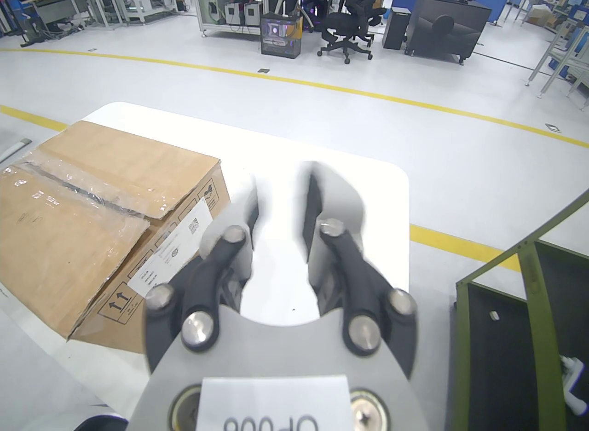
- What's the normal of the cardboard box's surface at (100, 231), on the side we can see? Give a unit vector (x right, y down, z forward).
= (0.00, -0.52, -0.85)
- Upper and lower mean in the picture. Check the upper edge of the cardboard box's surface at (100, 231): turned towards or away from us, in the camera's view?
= away
